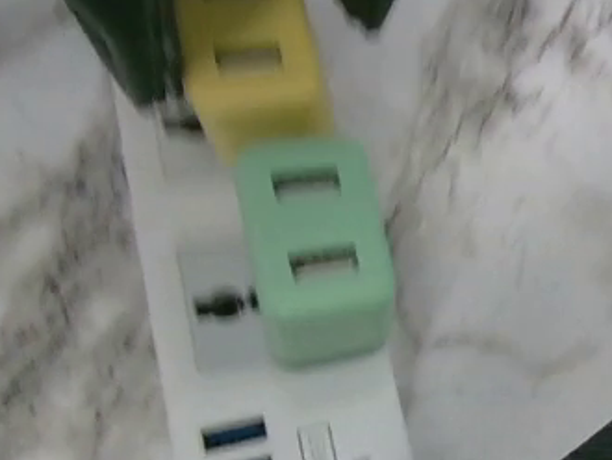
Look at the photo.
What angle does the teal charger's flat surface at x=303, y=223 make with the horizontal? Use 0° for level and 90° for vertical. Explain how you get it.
Normal (right, down, forward): [-0.04, -0.36, -0.93]
Up: [-0.03, -0.37, -0.93]
Result: 1°
